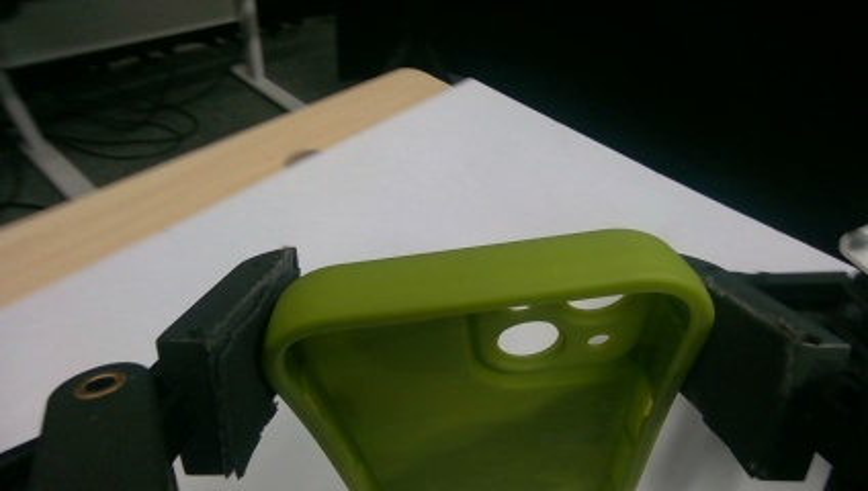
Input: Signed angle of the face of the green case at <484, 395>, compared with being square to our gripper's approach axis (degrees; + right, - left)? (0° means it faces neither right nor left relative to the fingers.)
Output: 3
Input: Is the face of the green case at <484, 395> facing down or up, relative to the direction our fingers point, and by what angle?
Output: Down by 17 degrees
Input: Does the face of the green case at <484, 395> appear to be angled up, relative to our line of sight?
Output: No
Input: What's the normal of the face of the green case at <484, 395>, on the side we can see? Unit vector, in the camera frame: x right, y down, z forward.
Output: (0.04, 0.58, -0.81)
